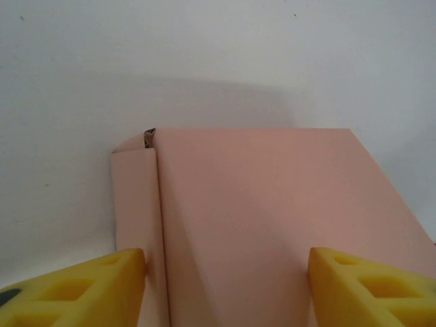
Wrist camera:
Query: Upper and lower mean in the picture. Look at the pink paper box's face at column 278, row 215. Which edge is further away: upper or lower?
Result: The upper edge
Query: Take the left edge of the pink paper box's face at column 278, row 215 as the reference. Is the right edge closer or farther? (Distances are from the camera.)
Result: Farther
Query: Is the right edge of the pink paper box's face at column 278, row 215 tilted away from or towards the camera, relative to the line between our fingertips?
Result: Away from the camera
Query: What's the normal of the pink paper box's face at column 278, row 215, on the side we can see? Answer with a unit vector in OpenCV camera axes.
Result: (0.46, -0.48, -0.75)
